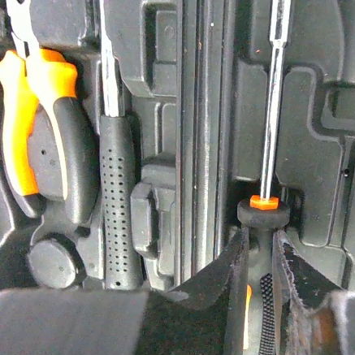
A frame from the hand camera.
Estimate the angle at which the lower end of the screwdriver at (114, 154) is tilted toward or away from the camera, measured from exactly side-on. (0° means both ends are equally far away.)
15 degrees away from the camera

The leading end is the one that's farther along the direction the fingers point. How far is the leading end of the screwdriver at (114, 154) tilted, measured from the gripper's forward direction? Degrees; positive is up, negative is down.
60

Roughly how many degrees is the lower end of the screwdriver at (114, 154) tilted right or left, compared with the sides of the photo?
3 degrees right

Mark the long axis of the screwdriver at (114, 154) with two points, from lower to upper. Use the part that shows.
(122, 291) and (108, 0)

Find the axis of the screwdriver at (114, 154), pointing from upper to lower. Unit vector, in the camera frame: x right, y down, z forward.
[-0.02, 0.96, 0.29]

